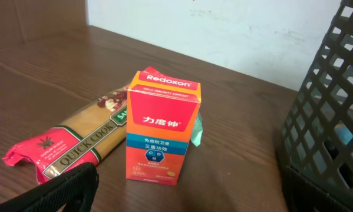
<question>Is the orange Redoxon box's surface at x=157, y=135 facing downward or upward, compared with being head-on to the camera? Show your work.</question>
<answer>Normal (right, down, forward): [-0.07, 0.60, -0.80]
Result: Downward</answer>
